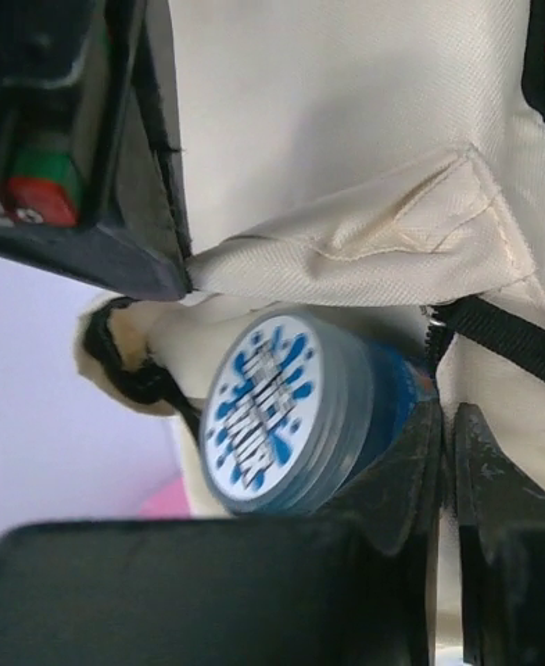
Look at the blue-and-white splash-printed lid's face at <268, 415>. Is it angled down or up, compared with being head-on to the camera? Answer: up
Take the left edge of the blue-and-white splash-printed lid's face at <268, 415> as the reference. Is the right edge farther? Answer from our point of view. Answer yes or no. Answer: no
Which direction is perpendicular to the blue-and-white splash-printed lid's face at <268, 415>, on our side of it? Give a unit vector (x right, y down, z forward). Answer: [-0.74, -0.29, -0.61]
